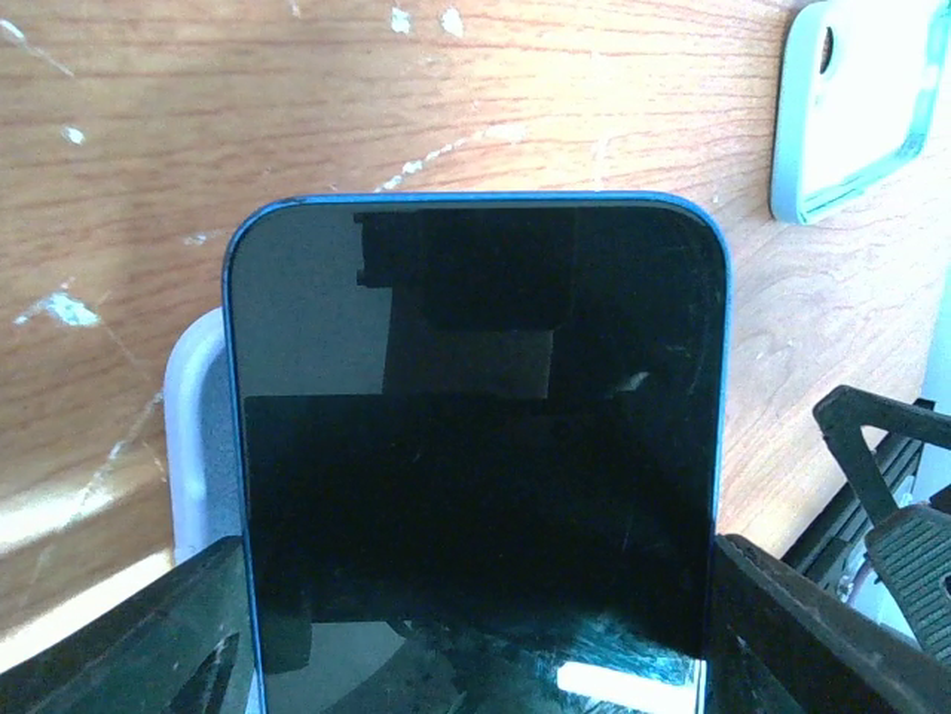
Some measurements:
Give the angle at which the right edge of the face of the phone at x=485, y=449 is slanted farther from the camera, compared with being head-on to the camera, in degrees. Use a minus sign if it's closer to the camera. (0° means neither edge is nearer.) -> 1
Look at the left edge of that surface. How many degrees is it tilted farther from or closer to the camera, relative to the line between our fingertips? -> 0°.
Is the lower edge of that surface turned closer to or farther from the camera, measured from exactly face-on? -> Farther.
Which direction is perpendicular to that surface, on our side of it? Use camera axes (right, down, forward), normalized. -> x=0.00, y=0.14, z=-0.99
